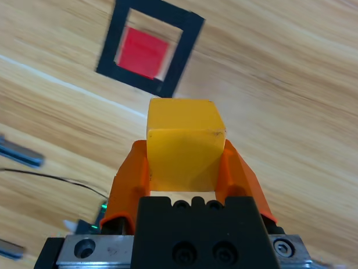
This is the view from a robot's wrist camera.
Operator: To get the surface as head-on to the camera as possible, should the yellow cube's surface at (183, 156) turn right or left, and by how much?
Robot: turn it left by 4°
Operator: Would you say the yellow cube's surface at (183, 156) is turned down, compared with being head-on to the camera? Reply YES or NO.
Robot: YES
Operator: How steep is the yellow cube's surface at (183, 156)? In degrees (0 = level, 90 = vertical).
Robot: 11°
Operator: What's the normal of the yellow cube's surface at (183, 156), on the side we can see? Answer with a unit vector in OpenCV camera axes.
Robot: x=0.04, y=0.49, z=-0.87
